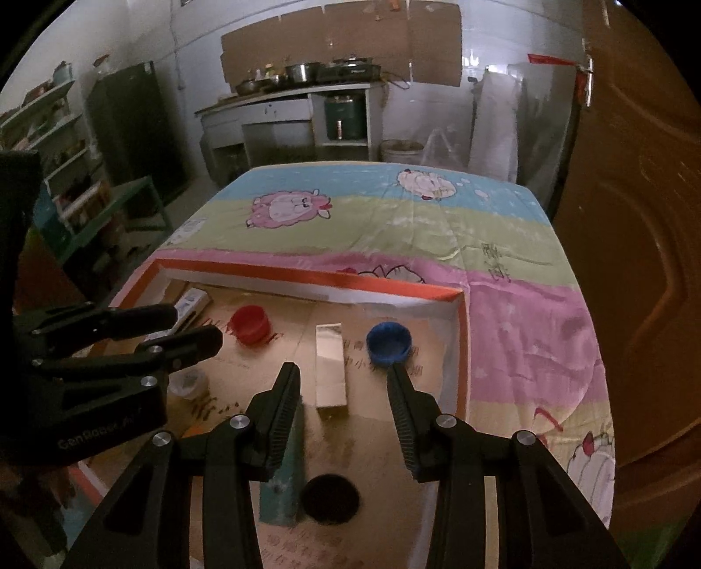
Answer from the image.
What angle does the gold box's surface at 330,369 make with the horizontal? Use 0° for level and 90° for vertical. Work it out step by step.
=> Normal (right, down, forward): (-0.08, -0.74, -0.67)
Up: (-0.06, -0.71, -0.70)
Result: 3 degrees.
